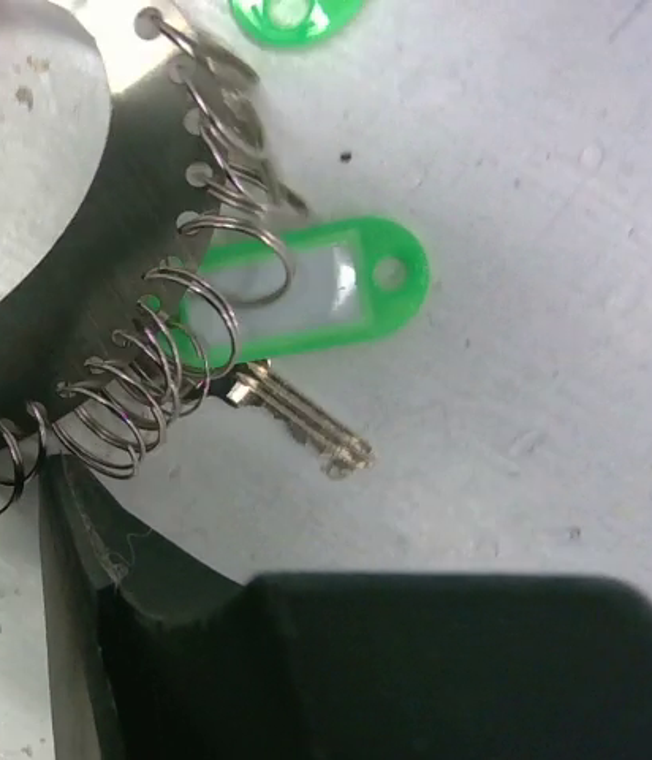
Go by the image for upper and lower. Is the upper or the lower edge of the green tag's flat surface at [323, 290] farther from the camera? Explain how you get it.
Normal (right, down, forward): [0.14, 0.33, -0.93]
Result: lower
